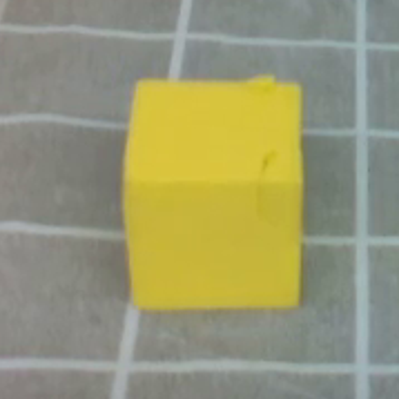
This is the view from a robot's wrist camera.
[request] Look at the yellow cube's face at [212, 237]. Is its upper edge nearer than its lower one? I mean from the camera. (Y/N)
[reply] Y
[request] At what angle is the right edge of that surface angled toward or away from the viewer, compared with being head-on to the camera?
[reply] 2 degrees toward the viewer
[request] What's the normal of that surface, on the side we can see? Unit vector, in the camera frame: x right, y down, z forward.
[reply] x=-0.04, y=0.64, z=-0.77
